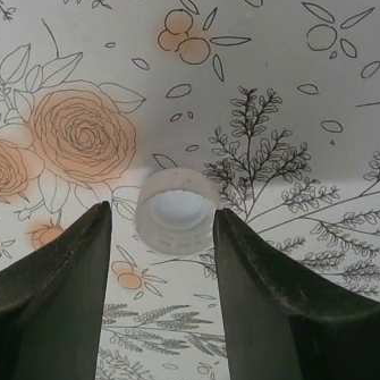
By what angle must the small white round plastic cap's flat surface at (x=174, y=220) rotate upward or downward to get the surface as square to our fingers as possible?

Turn it 18 degrees down.

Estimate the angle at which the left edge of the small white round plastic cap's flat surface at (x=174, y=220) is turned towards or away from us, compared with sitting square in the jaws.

2 degrees away.

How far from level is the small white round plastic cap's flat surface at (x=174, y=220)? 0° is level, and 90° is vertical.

7 degrees.

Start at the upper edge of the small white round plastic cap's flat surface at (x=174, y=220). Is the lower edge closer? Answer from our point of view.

No.

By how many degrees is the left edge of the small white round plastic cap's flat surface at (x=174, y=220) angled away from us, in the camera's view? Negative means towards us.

2

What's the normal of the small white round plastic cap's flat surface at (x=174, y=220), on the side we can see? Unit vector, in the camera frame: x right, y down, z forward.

x=0.00, y=0.58, z=-0.81

